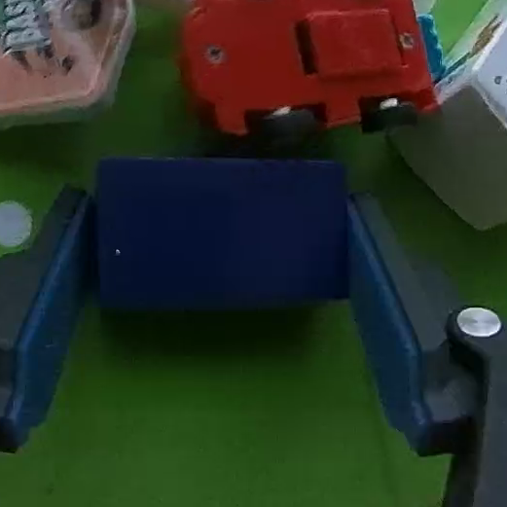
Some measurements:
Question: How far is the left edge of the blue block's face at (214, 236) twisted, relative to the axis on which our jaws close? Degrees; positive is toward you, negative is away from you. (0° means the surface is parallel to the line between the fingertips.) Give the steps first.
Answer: Normal (right, down, forward): x=0.16, y=0.16, z=-0.97
Line between the fingertips: x=1.00, y=-0.01, z=0.08
Result: 5

